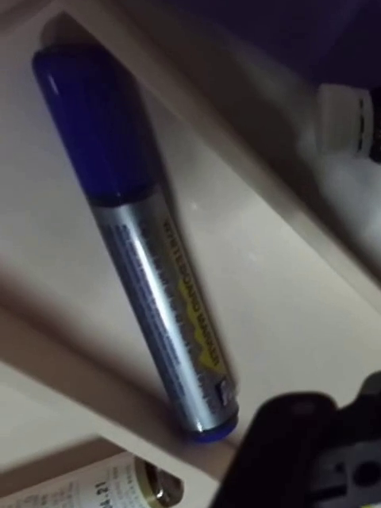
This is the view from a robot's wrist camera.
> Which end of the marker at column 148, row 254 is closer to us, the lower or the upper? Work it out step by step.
Ends: upper column 68, row 43; lower column 219, row 439
Axis, lower to upper (right, down, forward): (-0.26, -0.89, -0.39)
Result: Upper.
